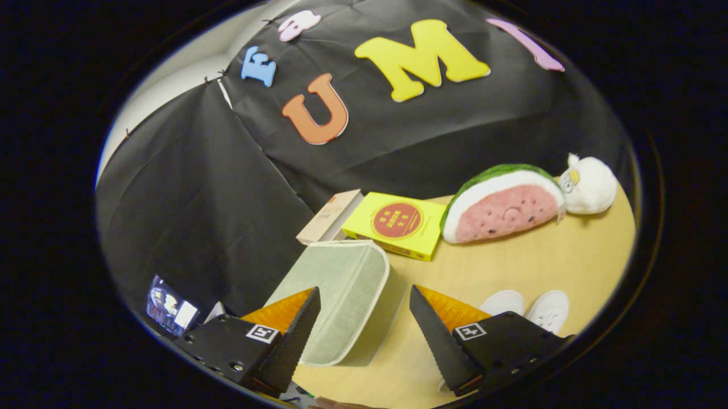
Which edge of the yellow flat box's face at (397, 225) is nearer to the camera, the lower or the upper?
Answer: the lower edge
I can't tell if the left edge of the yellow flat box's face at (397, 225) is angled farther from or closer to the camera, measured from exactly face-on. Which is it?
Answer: farther from the camera
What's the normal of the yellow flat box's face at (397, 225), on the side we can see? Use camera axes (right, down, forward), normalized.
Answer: x=-0.26, y=-0.68, z=-0.69
